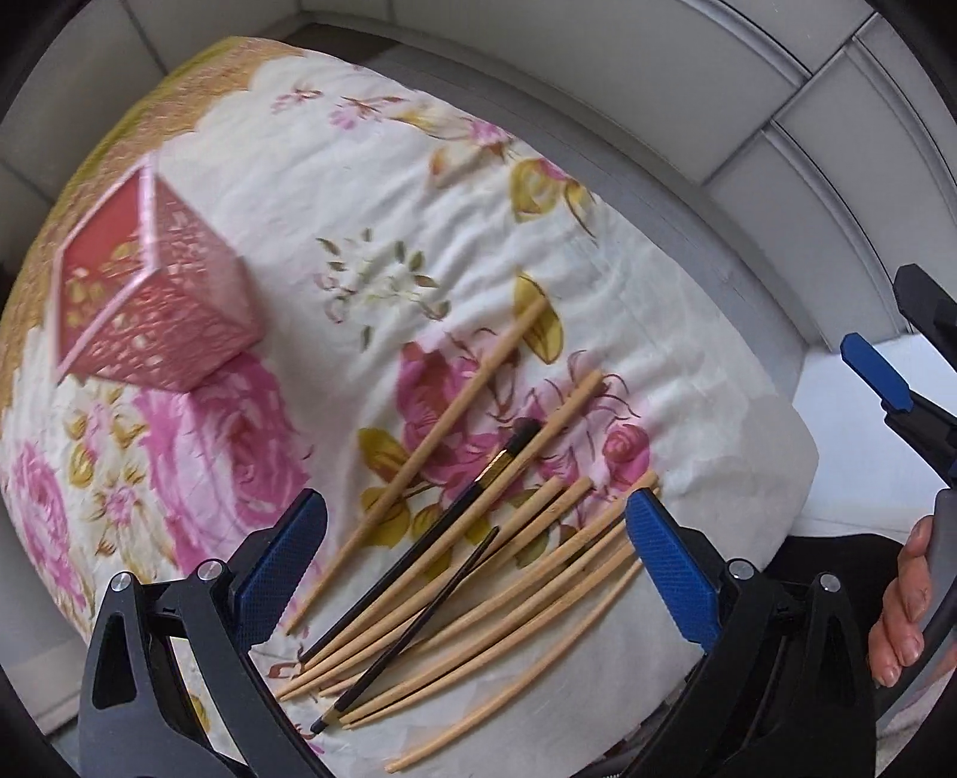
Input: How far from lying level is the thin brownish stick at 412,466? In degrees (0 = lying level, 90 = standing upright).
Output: 1 degree.
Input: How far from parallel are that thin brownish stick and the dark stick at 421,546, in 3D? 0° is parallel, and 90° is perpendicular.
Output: 5 degrees.
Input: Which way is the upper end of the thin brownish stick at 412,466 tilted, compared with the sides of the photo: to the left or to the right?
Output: To the right.
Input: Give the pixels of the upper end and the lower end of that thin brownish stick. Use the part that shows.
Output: 543,297 and 285,632
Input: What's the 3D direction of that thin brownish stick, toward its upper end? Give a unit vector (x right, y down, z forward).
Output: (0.60, -0.78, 0.15)
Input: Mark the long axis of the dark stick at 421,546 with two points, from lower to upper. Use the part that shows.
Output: 300,662 and 536,420
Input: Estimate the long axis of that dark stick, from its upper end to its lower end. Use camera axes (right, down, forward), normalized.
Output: (-0.67, 0.73, -0.14)
